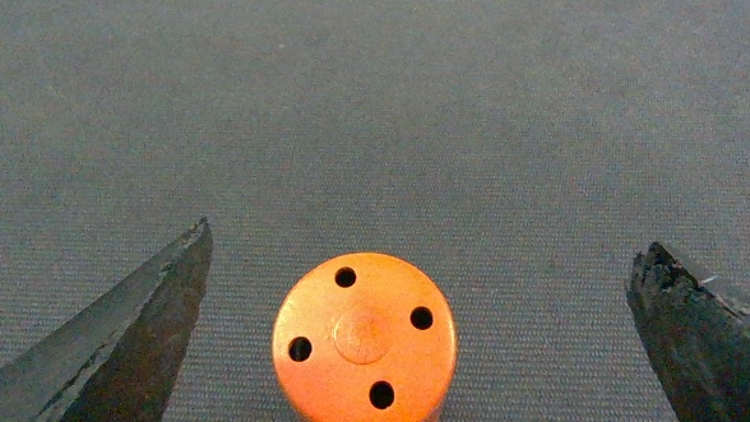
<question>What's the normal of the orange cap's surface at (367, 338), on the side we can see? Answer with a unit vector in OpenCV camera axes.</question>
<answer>x=0.00, y=-0.56, z=-0.83</answer>
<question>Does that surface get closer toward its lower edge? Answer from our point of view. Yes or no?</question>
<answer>yes</answer>
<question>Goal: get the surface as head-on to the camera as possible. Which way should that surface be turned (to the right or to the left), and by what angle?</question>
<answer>turn it 1° right</answer>
